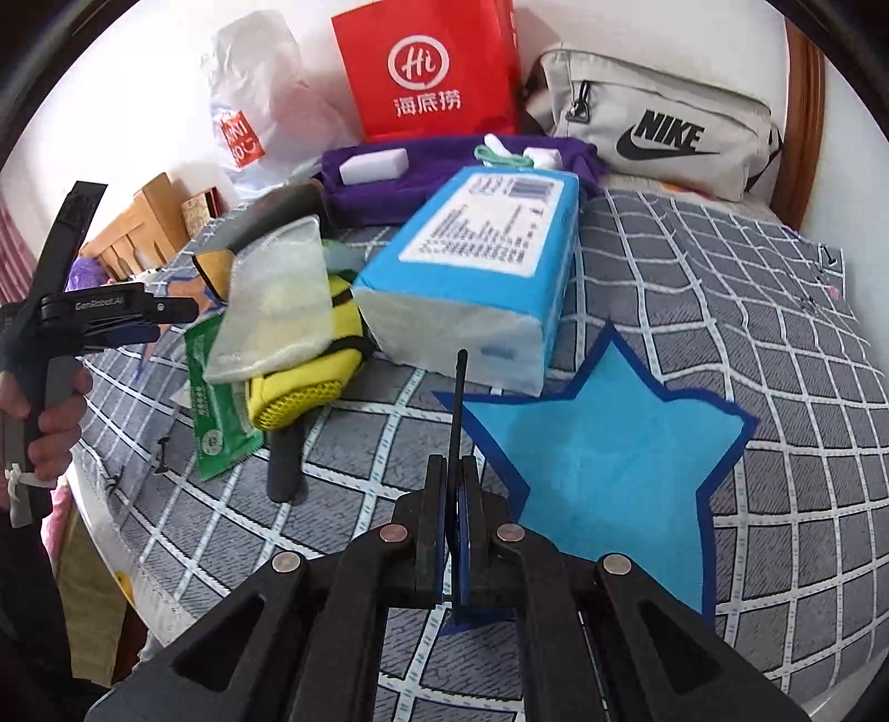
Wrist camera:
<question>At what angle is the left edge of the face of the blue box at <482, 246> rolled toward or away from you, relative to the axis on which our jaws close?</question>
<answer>Away from me by 8°</answer>
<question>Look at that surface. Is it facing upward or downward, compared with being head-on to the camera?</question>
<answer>Upward</answer>
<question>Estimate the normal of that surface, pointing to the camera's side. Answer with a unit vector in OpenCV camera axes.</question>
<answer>x=-0.15, y=-0.61, z=-0.78</answer>
